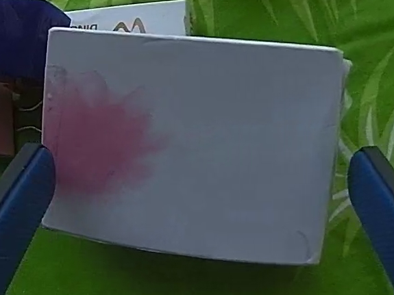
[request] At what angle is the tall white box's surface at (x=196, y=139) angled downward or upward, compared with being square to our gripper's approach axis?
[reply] upward by 22 degrees
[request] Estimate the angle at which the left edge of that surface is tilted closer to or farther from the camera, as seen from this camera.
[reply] farther from the camera by 8 degrees
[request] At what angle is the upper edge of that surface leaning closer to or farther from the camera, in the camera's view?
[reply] closer to the camera by 7 degrees
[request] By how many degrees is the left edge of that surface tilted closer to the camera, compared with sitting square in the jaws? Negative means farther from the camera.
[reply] -8
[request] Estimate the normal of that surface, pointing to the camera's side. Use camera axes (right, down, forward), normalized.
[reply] (-0.14, 0.14, -0.98)
